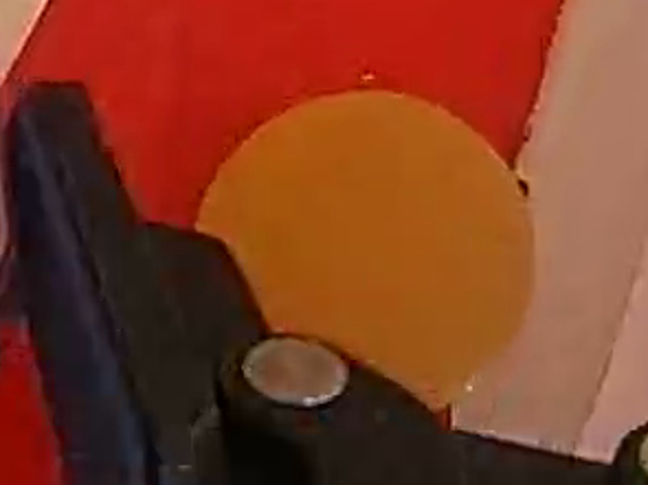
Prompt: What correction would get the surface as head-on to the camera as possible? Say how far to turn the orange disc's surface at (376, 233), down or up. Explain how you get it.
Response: Normal (right, down, forward): x=0.13, y=-0.22, z=-0.97
Result: Turn it down by 13°.

